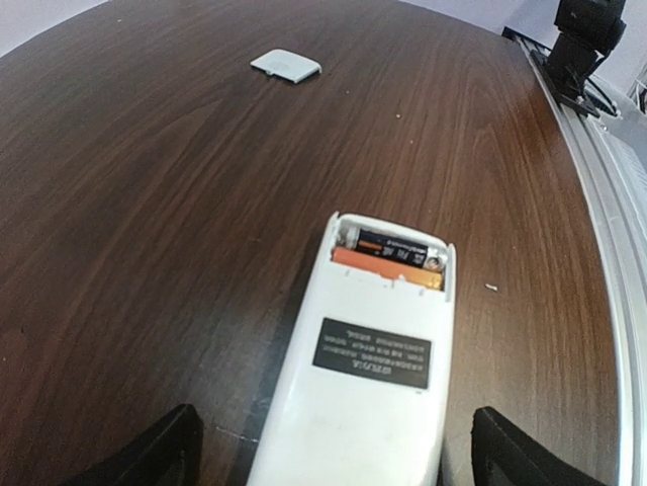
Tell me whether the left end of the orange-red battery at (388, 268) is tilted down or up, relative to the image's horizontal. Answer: up
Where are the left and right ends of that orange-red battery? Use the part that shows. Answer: (333, 253) and (442, 283)
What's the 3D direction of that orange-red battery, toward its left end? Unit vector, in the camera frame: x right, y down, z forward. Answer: x=-0.96, y=-0.26, z=0.10
